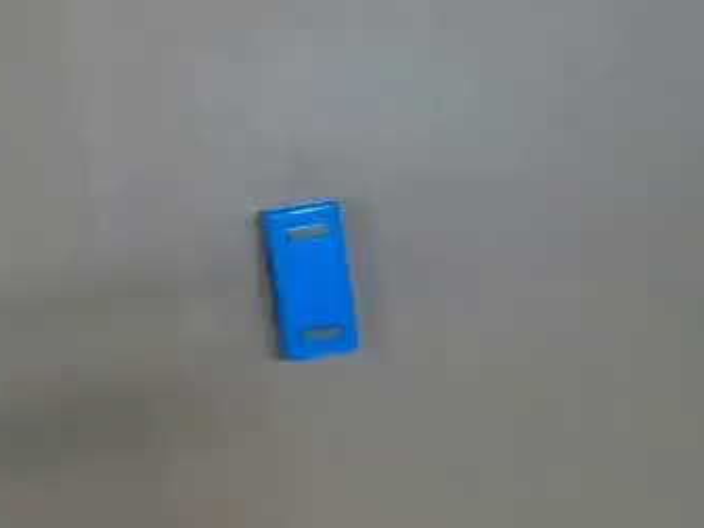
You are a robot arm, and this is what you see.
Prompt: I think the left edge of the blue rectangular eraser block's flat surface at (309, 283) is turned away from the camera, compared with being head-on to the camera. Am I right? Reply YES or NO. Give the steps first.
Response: Normal (right, down, forward): [0.19, 0.16, -0.97]
Result: NO

